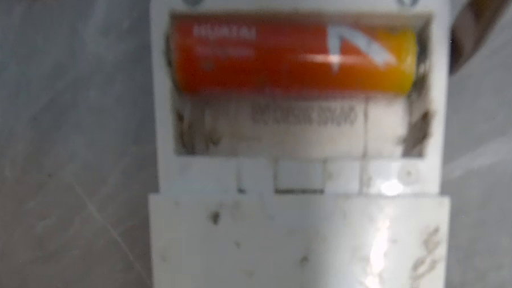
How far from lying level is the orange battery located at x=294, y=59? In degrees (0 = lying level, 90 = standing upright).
21°

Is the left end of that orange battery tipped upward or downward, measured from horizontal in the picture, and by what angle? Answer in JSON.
{"direction": "up", "degrees": 1}

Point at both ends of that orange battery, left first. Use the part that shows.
x=169, y=56 and x=418, y=62

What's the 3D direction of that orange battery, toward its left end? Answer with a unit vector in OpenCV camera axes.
(-1.00, 0.01, 0.07)

